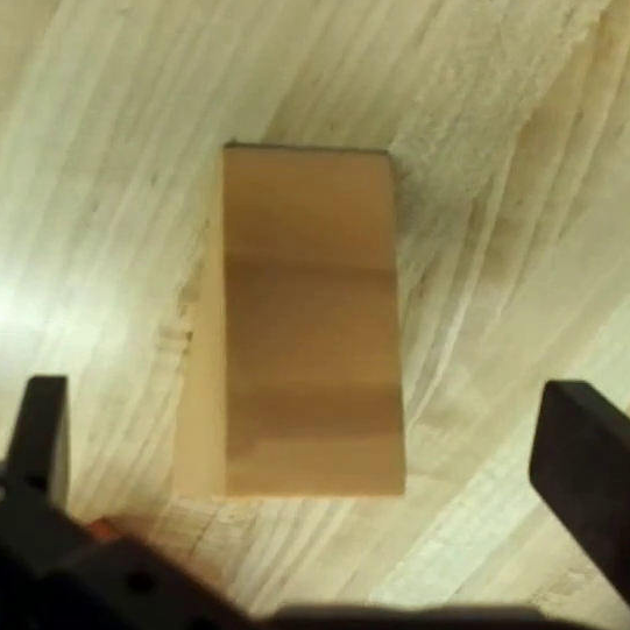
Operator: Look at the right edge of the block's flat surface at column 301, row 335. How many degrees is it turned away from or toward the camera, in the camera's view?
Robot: 15° away from the camera
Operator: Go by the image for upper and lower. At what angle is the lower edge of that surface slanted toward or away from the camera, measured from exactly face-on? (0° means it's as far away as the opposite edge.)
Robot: 9° toward the camera
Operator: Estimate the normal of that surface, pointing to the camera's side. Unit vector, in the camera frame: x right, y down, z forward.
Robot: (0.28, -0.17, -0.95)
